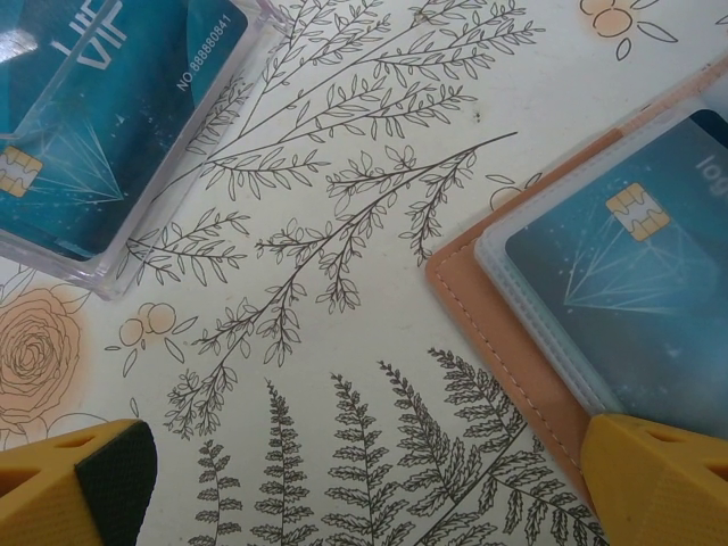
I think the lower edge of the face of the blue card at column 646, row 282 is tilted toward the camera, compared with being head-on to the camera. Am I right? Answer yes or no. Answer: yes
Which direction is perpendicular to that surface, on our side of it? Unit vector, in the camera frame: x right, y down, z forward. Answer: x=-0.25, y=-0.20, z=-0.95
